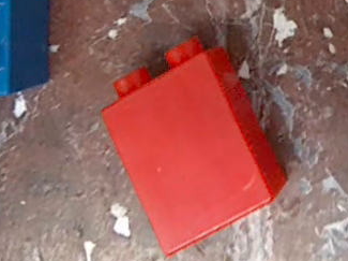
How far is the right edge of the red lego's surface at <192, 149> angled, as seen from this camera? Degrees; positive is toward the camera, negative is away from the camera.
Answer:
20
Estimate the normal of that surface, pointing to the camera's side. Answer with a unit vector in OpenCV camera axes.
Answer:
x=-0.36, y=0.20, z=-0.91
